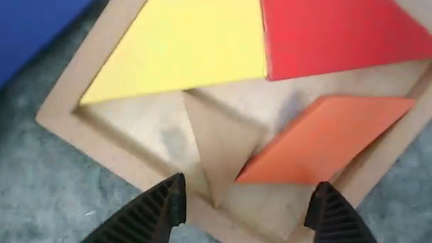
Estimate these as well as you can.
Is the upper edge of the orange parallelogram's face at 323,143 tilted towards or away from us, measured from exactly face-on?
towards
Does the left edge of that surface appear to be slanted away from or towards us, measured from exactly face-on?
towards
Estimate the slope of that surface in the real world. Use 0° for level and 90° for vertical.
11 degrees
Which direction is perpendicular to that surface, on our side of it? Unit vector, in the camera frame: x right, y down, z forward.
(0.09, 0.33, -0.94)
